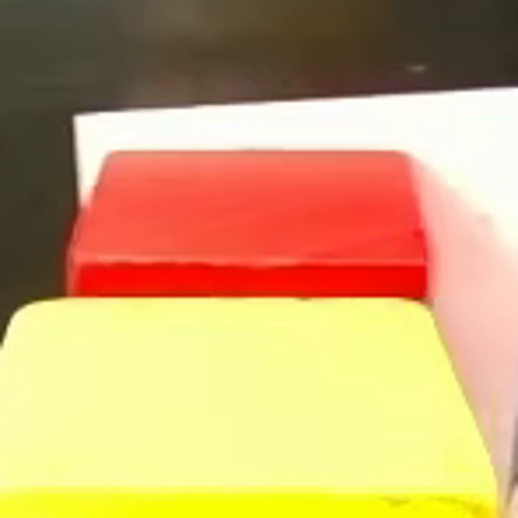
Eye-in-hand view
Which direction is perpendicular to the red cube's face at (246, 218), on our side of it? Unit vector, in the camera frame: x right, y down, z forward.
[0.03, -0.93, -0.37]

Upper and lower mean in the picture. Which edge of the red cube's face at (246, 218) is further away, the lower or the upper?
upper

